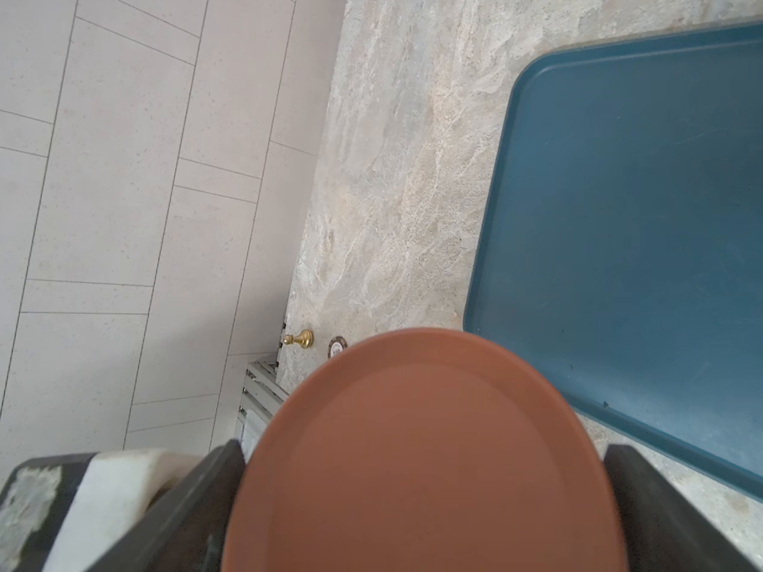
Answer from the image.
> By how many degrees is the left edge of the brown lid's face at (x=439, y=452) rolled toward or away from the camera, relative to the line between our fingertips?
9 deg away from the camera
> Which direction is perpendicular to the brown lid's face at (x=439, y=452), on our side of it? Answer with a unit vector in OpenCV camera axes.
[-0.25, -0.32, -0.91]
